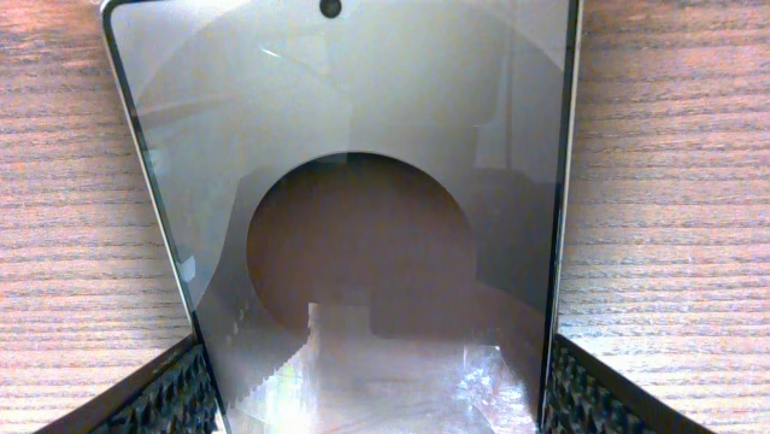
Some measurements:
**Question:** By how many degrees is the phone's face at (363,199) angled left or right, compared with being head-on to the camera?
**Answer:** left by 3°

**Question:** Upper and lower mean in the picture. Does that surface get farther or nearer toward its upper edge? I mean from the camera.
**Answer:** nearer

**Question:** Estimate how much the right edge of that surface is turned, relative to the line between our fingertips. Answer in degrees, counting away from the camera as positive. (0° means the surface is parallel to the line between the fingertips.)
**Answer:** 0

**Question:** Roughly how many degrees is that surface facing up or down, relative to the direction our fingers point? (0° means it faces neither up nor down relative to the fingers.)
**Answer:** up by 8°

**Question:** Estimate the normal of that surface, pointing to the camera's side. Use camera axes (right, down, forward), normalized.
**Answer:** (0.00, 0.32, -0.95)

